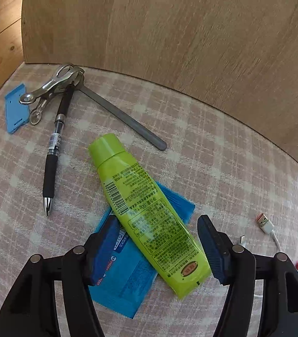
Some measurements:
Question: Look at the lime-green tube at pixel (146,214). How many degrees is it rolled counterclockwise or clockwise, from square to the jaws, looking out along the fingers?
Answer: 34 deg CCW

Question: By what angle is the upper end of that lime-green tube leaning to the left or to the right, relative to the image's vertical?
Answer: 33 deg left

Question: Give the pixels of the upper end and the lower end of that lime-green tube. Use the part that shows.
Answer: (99,137) and (199,287)

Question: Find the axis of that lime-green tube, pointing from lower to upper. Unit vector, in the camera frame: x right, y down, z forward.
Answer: [-0.53, -0.85, 0.07]

